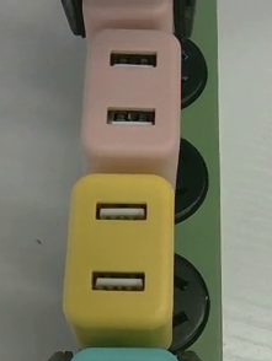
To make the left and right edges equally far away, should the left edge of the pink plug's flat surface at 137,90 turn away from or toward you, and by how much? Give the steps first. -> Normal (right, down, forward): x=0.02, y=-0.48, z=-0.88
Result: turn it away from me by 2 deg
